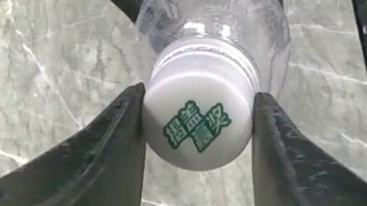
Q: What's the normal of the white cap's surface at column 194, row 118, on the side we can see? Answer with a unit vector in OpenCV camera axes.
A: x=-0.15, y=0.39, z=-0.91
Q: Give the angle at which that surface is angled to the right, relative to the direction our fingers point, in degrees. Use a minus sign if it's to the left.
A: -4
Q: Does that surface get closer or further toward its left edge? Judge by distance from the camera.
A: Further
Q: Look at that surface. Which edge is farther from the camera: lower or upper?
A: Lower
